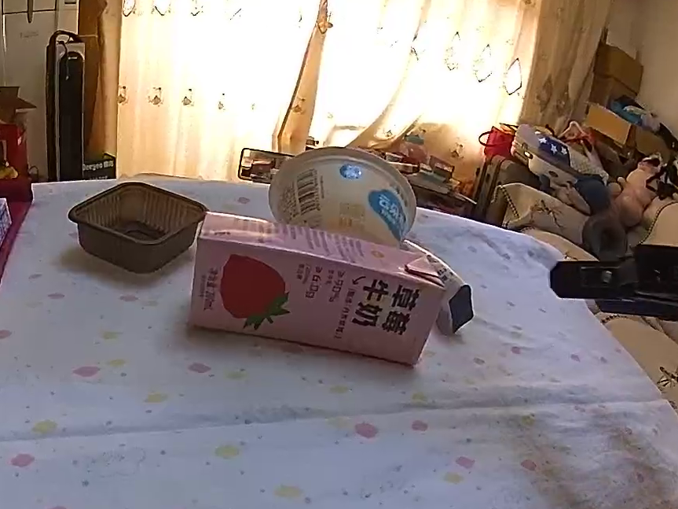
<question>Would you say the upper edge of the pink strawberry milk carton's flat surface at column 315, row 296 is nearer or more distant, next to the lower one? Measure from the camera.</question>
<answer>Nearer</answer>
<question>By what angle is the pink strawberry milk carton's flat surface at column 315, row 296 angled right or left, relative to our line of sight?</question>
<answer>Right by 6°</answer>
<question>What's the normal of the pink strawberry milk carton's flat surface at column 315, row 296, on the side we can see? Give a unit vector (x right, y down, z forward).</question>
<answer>[0.14, 0.39, -0.91]</answer>
